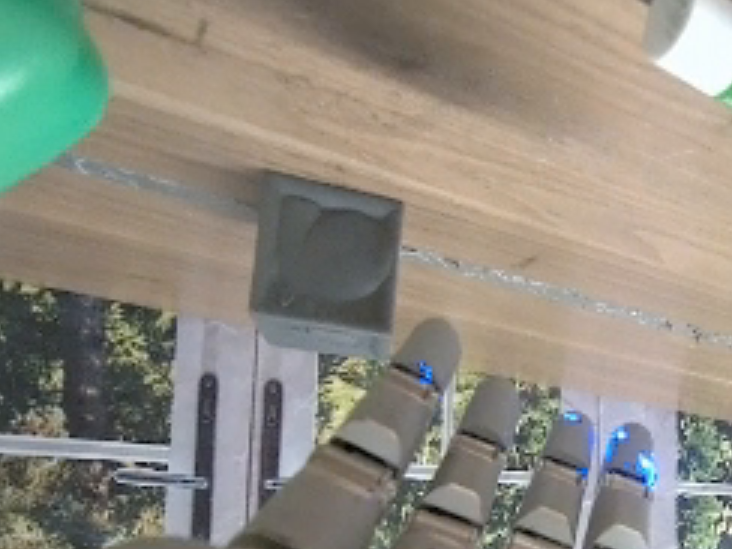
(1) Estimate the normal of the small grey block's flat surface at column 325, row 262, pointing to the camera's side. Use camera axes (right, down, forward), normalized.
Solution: [0.08, -0.34, -0.94]
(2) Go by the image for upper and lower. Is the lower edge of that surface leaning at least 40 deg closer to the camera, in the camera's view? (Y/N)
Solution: N
